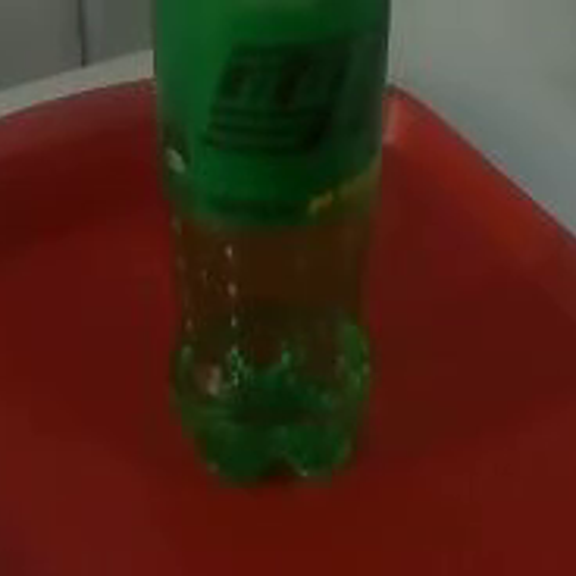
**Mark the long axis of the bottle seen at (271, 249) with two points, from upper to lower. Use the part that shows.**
(278, 0) and (265, 480)

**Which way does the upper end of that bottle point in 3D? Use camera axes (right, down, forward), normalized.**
x=0.02, y=-0.74, z=-0.68

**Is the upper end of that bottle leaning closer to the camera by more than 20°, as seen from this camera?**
yes

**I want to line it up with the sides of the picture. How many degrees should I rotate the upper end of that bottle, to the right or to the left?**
turn it 2° left

